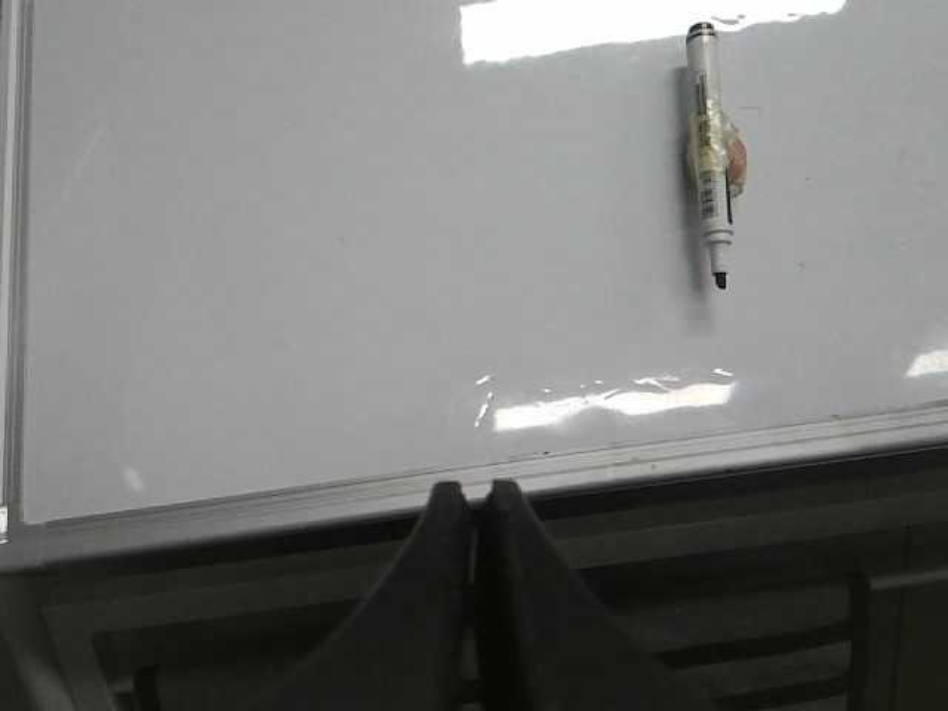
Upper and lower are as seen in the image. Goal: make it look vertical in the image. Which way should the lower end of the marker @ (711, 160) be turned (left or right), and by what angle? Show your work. Ends: lower (721, 288); upper (700, 22)
Result: turn it left by 5 degrees
